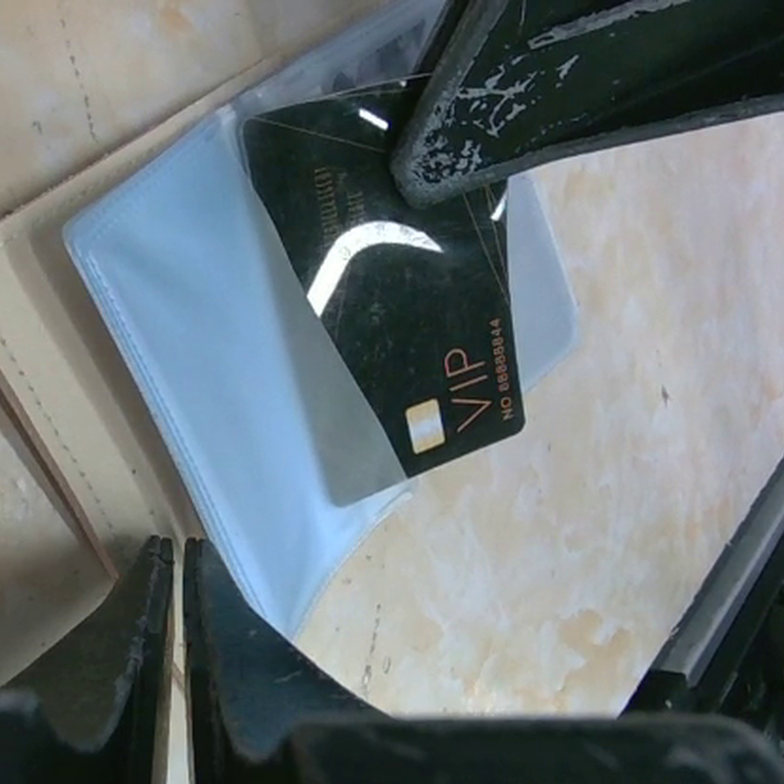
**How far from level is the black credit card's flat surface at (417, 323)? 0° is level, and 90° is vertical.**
30°

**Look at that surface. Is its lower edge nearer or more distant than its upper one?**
more distant

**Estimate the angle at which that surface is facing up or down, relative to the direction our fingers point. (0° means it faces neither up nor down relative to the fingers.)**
31° up

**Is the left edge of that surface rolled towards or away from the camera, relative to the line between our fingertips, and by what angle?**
14° towards the camera

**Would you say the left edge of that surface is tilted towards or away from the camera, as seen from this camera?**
towards the camera

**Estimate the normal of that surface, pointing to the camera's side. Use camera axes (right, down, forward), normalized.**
[0.48, 0.25, -0.84]

